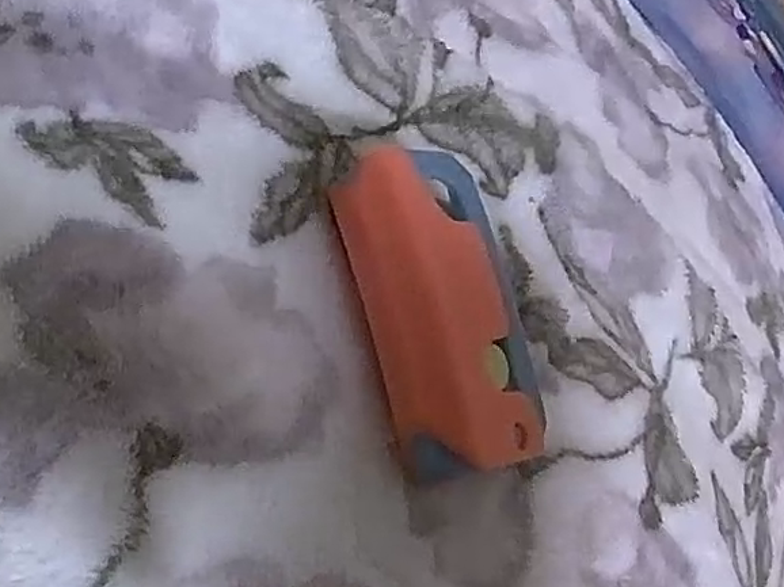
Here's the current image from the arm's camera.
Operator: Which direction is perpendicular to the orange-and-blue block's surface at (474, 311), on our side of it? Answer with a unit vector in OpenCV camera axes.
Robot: x=0.66, y=-0.33, z=-0.68
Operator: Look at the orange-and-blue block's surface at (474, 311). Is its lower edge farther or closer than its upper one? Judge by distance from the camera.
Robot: Closer
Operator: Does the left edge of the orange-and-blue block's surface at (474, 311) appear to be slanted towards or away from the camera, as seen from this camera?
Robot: Towards
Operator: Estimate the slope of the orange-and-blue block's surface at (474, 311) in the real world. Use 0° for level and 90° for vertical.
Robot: 2°
